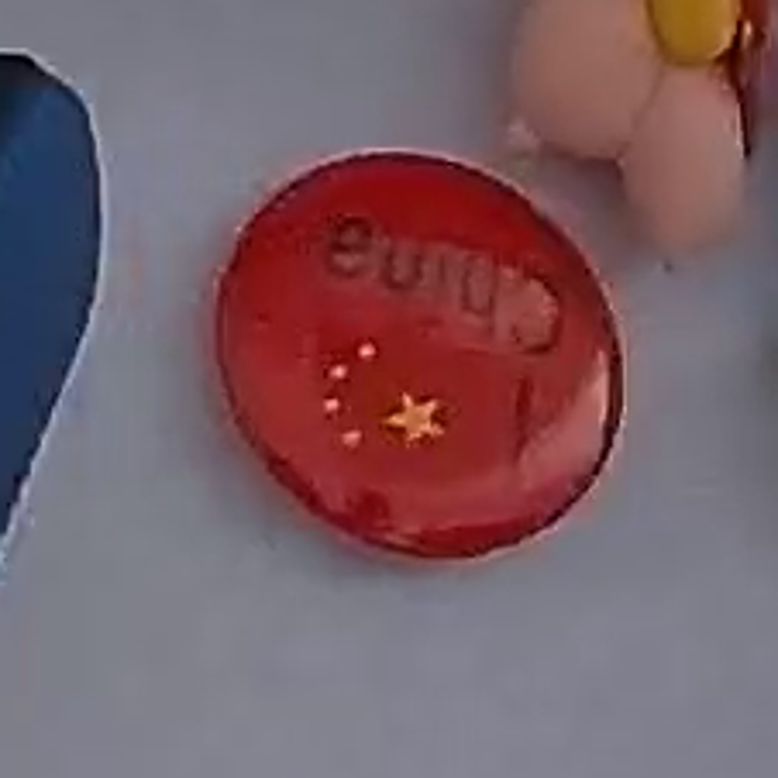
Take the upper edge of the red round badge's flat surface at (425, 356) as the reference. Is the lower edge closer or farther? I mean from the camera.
closer
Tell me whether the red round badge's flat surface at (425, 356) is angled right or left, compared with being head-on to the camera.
right
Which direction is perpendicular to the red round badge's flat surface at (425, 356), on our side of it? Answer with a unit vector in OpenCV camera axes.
[0.32, -0.24, -0.92]
